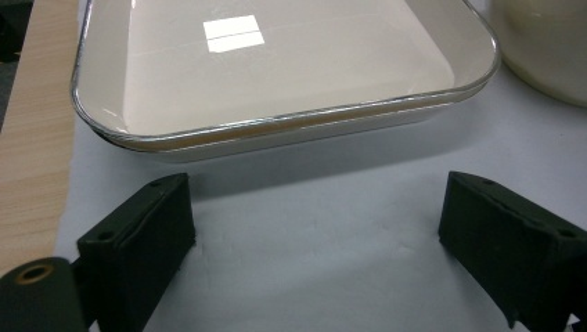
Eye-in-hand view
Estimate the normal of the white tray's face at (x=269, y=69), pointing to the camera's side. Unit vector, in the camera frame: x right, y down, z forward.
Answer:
(0.03, -0.49, -0.87)
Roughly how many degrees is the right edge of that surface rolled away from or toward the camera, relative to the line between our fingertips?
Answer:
2 deg away from the camera
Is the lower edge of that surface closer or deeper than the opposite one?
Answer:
closer
